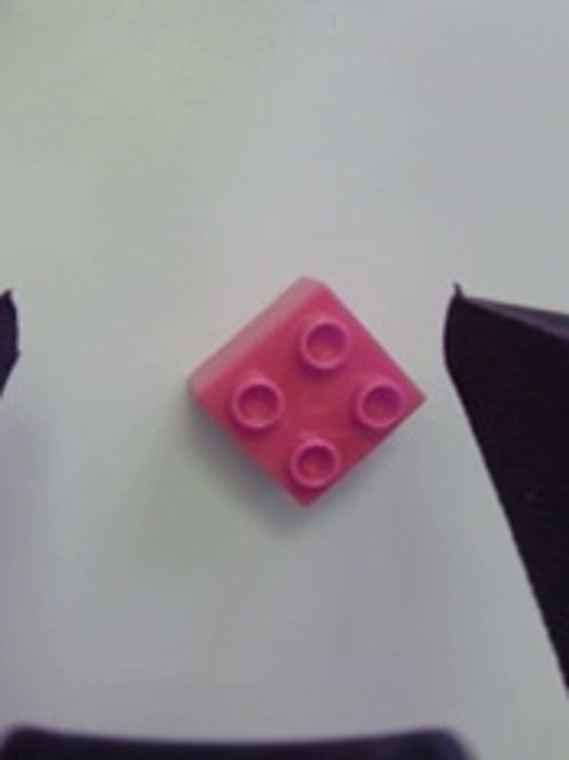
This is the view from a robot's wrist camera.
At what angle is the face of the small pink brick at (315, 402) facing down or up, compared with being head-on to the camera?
Down by 13°.
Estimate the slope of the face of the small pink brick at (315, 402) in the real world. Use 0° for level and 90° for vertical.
2°.
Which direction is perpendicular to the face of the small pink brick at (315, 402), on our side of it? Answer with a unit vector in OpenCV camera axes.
[0.14, 0.19, -0.97]
